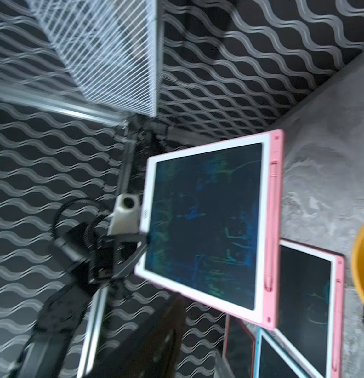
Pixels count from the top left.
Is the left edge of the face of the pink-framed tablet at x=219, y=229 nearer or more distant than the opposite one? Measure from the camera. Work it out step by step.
Normal (right, down, forward): x=-0.85, y=-0.15, z=-0.51
Result: more distant
